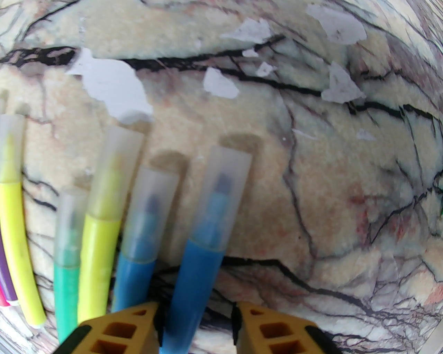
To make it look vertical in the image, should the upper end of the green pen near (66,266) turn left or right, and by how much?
Turn it 2° left
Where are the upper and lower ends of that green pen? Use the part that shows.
(75,187) and (69,344)
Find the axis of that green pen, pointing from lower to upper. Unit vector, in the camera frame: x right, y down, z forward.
x=0.28, y=-0.96, z=-0.03
